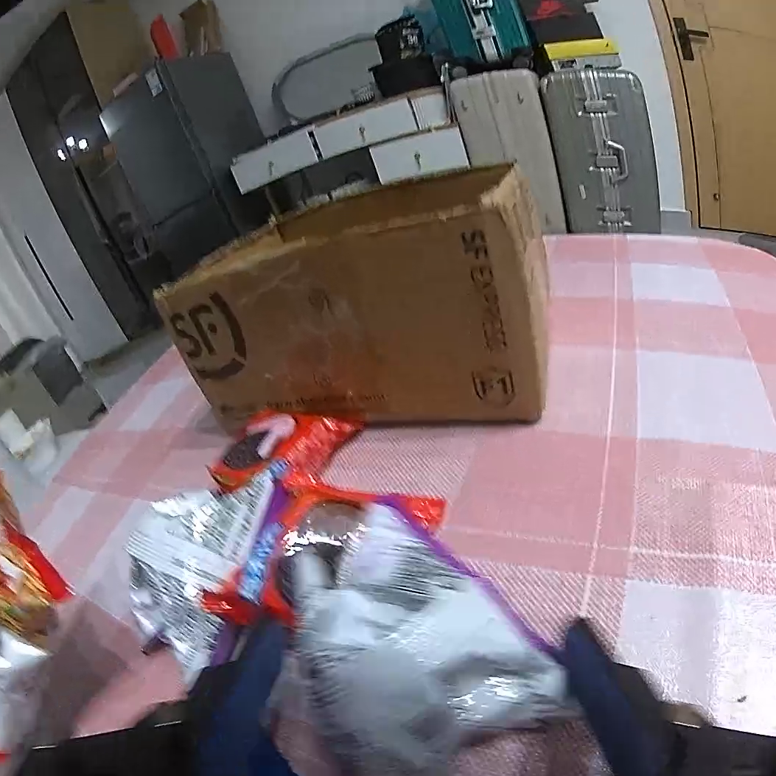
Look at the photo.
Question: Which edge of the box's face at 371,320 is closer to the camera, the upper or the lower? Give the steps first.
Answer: Normal (right, down, forward): (-0.32, 0.58, -0.75)
Result: Upper

